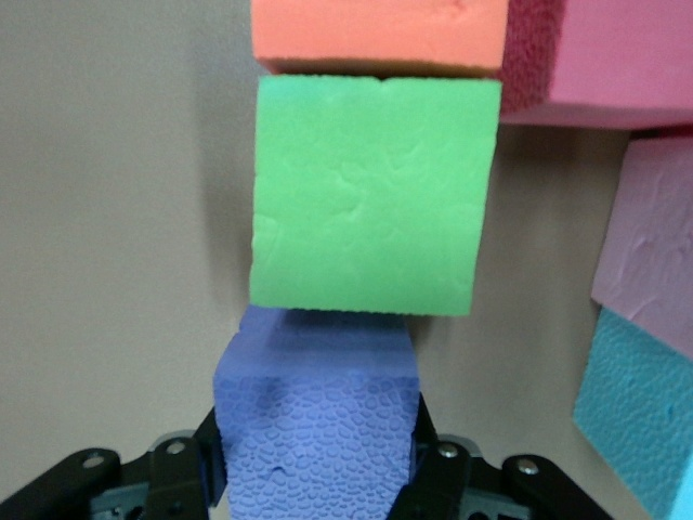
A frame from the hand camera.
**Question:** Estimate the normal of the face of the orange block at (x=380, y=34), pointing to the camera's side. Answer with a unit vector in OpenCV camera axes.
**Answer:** [-0.03, 0.30, -0.95]

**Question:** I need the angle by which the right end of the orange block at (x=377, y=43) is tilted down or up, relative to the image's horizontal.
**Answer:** 1° down.

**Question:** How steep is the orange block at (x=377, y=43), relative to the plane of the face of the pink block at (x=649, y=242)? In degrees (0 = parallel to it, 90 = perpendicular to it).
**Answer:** 86°.

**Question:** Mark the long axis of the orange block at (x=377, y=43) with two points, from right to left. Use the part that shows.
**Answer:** (x=504, y=45) and (x=253, y=41)

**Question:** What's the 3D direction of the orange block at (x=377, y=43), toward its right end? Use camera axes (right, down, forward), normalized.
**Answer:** [1.00, 0.03, -0.03]

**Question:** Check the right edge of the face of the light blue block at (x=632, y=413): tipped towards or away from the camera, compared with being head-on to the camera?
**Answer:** Towards.

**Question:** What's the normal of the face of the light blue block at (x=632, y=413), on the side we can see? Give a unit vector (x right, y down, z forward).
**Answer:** [-1.00, -0.09, -0.01]

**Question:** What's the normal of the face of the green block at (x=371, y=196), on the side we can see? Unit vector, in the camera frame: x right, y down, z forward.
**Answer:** [-0.03, 0.24, -0.97]

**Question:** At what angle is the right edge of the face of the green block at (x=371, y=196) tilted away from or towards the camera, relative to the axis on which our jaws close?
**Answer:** 2° towards.

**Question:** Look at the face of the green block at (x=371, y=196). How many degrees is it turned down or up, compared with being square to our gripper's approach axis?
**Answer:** 9° down.

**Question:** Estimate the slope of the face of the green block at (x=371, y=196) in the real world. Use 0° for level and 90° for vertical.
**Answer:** 2°.

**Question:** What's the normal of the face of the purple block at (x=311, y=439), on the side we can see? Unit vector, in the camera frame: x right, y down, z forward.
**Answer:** [0.00, 0.25, -0.97]

